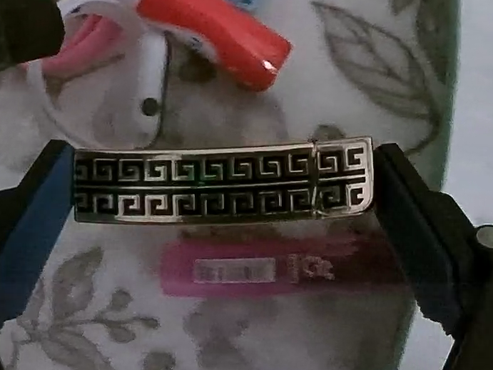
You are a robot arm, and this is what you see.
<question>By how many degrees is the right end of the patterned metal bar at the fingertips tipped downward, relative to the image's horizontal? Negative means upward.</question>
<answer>-3</answer>
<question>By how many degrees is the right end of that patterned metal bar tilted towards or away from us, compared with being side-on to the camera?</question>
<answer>3° towards us</answer>
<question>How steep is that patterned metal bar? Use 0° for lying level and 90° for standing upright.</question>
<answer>8°</answer>
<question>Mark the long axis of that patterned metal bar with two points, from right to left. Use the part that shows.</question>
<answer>x=374, y=173 and x=73, y=190</answer>
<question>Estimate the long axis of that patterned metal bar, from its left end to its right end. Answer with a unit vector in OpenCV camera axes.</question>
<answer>[1.00, -0.07, 0.01]</answer>
